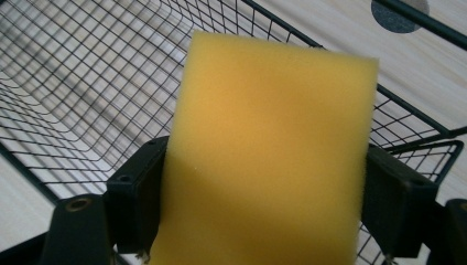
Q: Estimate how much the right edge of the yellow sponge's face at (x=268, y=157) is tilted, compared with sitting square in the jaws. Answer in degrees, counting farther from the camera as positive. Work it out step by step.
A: Normal (right, down, forward): (-0.02, -0.06, -1.00)
Line between the fingertips: (1.00, 0.01, 0.01)
Result: -1
